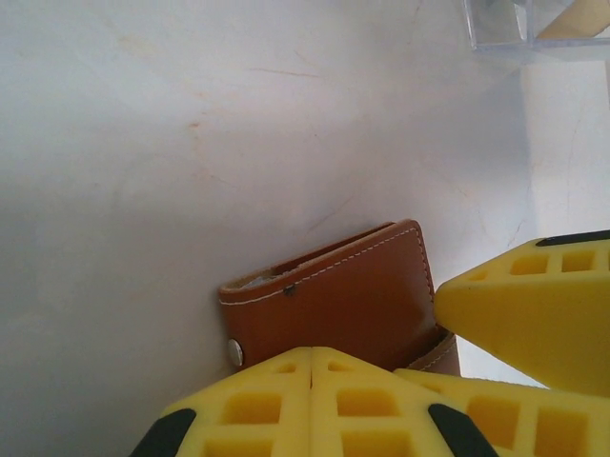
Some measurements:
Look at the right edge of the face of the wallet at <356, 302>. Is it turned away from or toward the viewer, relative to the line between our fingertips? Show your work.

Normal (right, down, forward): [0.61, -0.07, -0.79]
Line between the fingertips: [1.00, -0.02, -0.02]
Result: away from the viewer

